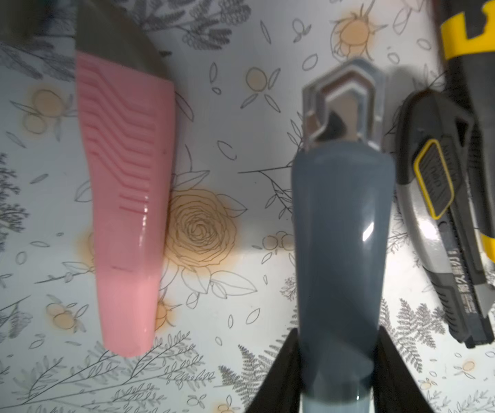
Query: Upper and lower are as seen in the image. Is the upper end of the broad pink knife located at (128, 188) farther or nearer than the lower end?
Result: Nearer
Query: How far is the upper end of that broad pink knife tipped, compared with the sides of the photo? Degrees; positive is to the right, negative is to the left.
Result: -1
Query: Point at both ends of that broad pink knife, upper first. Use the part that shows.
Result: (125, 6) and (130, 358)
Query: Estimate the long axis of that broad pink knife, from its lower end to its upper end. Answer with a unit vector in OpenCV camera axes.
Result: (0.12, -0.93, -0.34)
